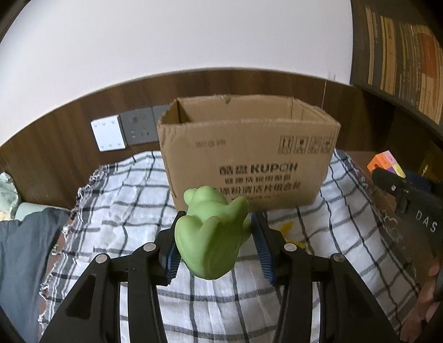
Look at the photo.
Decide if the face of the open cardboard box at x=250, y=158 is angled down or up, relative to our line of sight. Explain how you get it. Normal (right, down, forward): x=0.07, y=0.60, z=-0.80
Result: down
